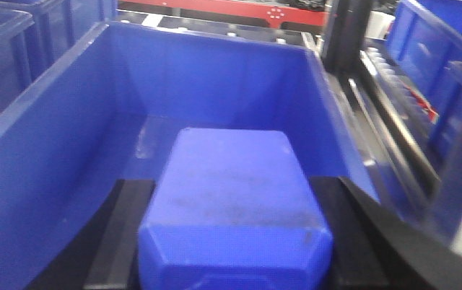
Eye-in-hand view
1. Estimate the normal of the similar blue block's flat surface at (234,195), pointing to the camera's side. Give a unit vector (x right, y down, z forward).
[0.06, -0.88, -0.47]
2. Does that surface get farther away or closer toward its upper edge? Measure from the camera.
farther away
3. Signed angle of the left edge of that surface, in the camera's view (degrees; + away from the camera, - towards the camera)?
-6
